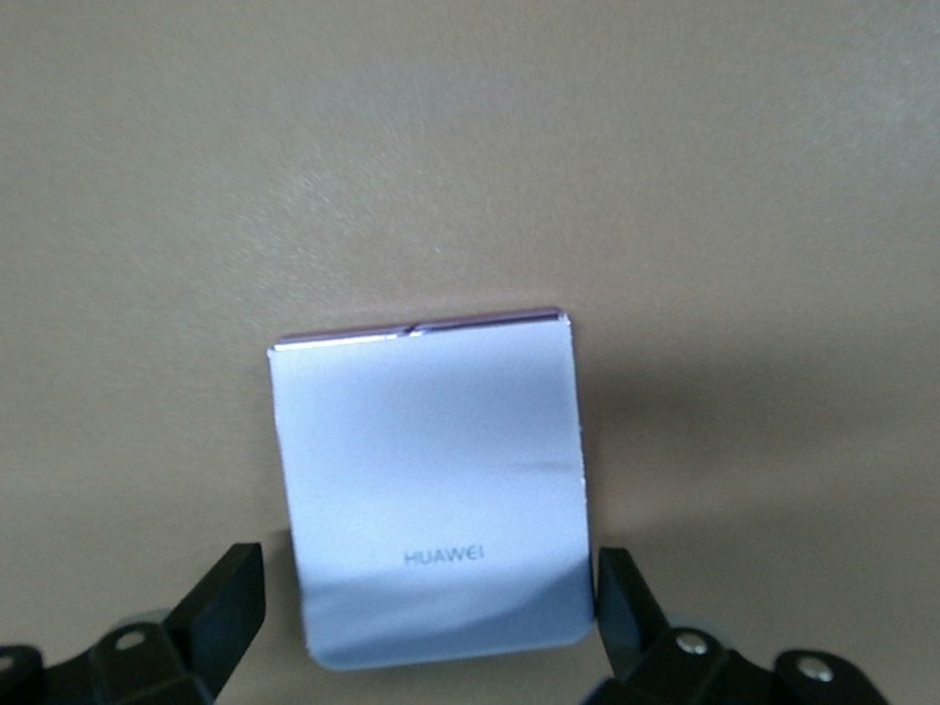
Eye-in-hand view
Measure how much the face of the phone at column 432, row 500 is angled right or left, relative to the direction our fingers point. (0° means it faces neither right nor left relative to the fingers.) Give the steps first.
Normal (right, down, forward): [-0.03, 0.05, -1.00]
Fingers: [0.00, -0.11, 0.99]
Result: left by 2 degrees

